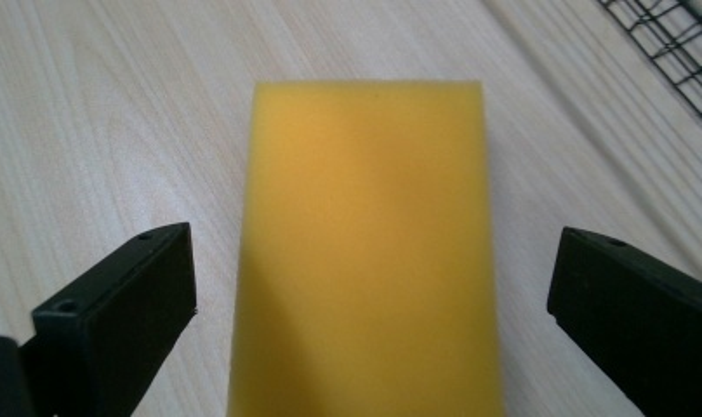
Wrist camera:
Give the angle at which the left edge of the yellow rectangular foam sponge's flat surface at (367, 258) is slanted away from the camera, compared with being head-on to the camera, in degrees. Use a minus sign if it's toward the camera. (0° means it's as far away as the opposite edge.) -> -3
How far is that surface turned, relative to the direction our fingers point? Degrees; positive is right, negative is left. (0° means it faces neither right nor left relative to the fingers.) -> -3
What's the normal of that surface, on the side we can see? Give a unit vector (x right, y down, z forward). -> (0.01, -0.20, -0.98)
